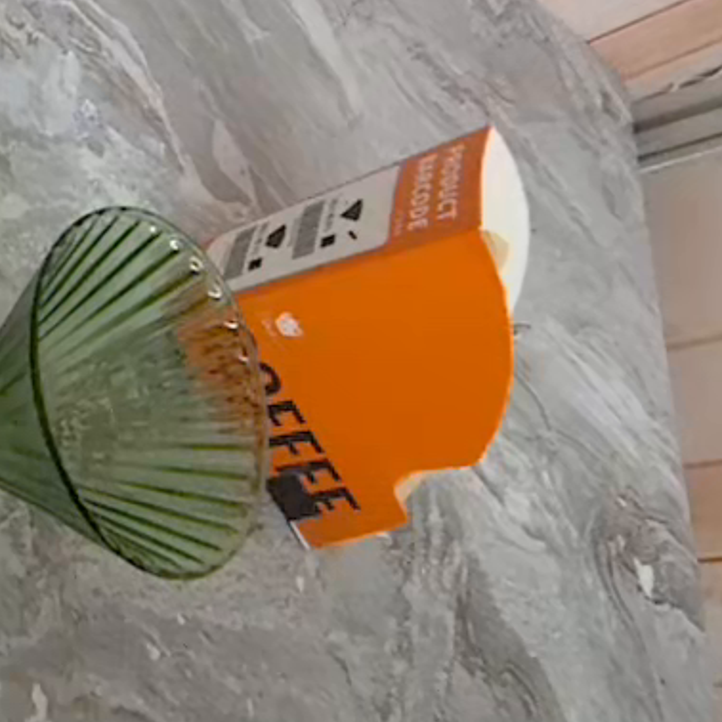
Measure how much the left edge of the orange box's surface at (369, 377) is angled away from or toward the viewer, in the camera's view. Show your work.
Normal (right, down, forward): [-0.22, 0.61, -0.76]
Result: 16 degrees away

